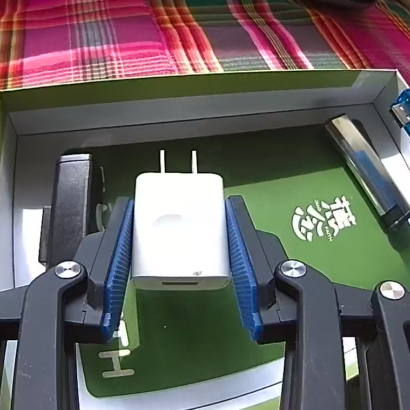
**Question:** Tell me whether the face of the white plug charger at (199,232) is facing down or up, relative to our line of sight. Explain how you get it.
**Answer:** Normal (right, down, forward): x=0.13, y=-0.38, z=-0.92
Result: Up

